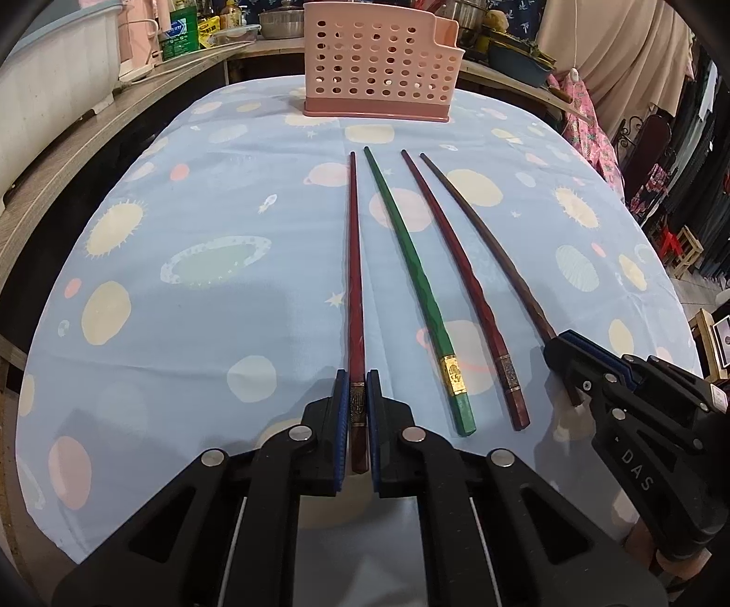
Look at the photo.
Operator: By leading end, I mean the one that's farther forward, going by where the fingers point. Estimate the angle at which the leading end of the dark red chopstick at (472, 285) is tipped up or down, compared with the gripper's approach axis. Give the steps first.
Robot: Ends: upper (402, 150); lower (523, 429)
Axis, lower to upper (right, down, forward): x=-0.18, y=-0.85, z=0.50
Fingers: x=-0.04, y=-0.27, z=0.96
Result: 44 degrees up
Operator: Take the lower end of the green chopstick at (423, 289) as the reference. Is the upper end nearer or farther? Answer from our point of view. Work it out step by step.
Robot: Ends: upper (365, 147); lower (468, 435)
Axis, lower to upper (right, down, forward): x=-0.19, y=-0.84, z=0.50
Result: Farther
